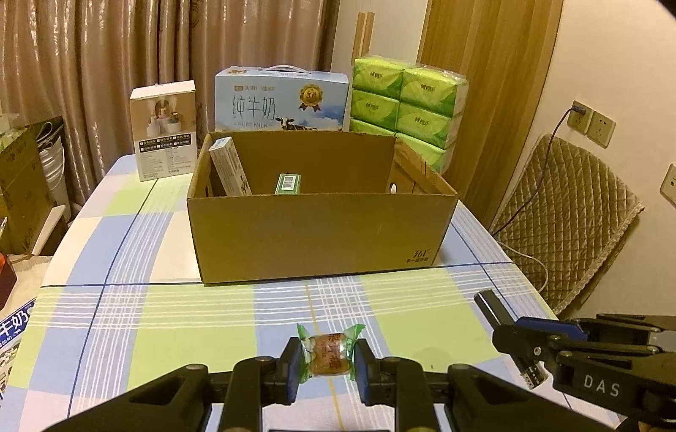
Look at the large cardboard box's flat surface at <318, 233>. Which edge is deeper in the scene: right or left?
right

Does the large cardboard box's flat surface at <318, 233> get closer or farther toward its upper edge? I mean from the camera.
closer

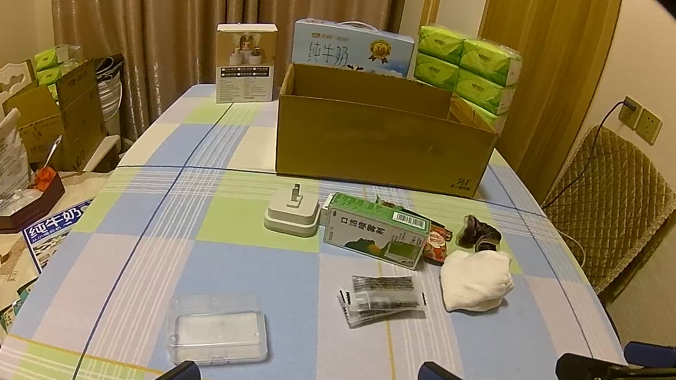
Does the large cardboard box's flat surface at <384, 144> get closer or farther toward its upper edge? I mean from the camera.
closer

